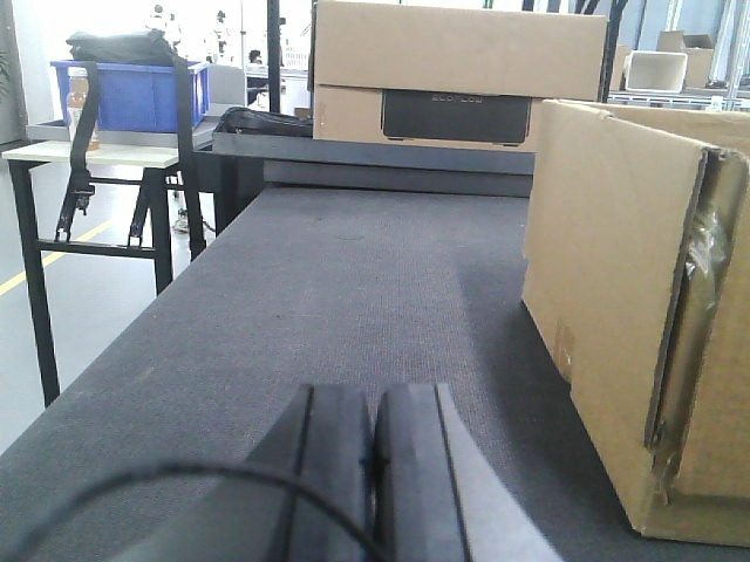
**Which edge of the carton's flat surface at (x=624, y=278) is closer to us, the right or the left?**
the right edge

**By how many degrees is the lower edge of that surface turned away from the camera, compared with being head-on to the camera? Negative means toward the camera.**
-1

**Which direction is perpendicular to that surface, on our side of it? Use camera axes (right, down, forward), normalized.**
x=-1.00, y=-0.01, z=0.05

